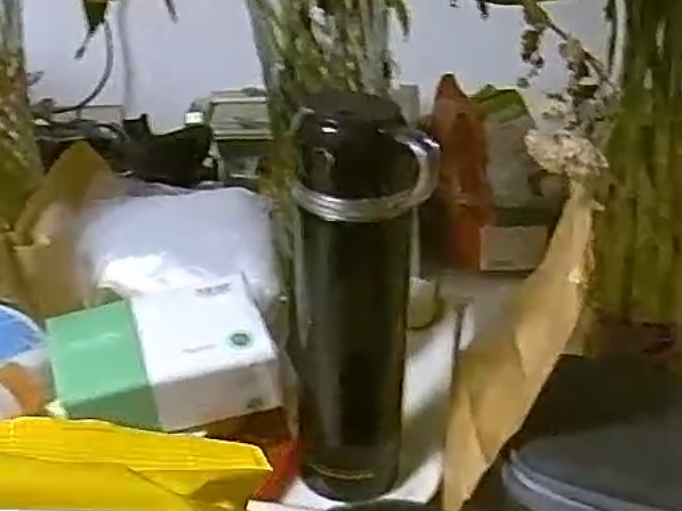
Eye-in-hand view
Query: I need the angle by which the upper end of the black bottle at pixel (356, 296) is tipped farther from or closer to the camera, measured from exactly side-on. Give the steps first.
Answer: Ends: upper (359, 93); lower (343, 500)
Axis, lower to upper (right, down, forward): x=0.04, y=-0.88, z=-0.47
Result: 32° closer
